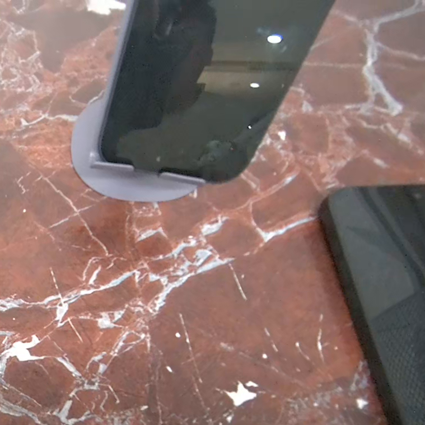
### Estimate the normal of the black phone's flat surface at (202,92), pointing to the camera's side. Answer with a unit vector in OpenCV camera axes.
(0.18, 0.43, -0.88)

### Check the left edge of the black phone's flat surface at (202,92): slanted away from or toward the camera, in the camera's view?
toward

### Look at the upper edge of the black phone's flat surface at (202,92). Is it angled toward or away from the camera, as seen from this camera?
toward

